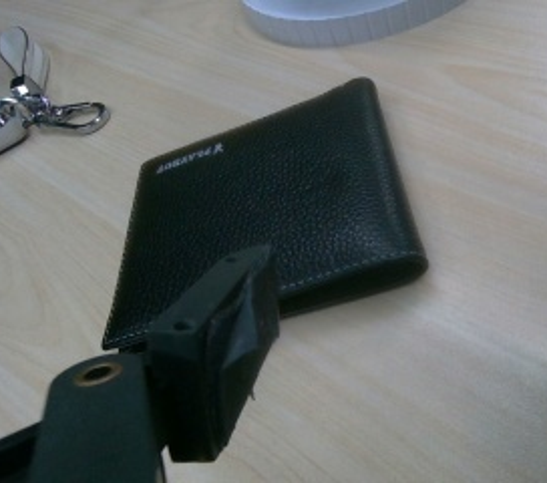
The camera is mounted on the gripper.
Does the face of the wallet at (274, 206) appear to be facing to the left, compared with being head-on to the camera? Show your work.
Normal (right, down, forward): [-0.45, -0.52, -0.73]
Result: yes

